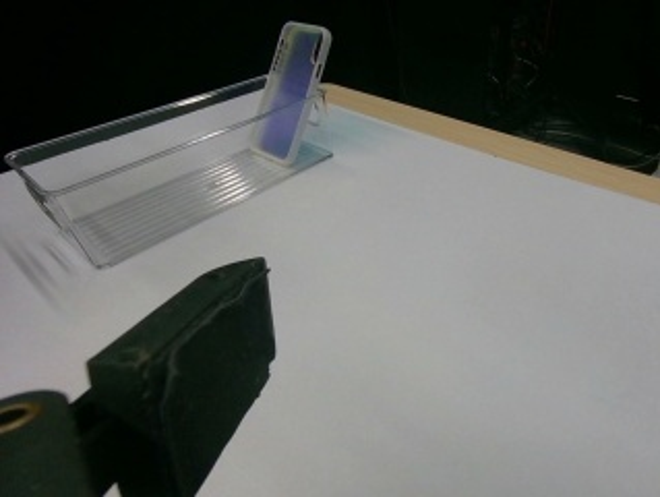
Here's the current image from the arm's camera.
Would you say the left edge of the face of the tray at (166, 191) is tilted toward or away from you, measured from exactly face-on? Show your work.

Normal (right, down, forward): x=-0.16, y=-0.78, z=-0.61
Result: away from me

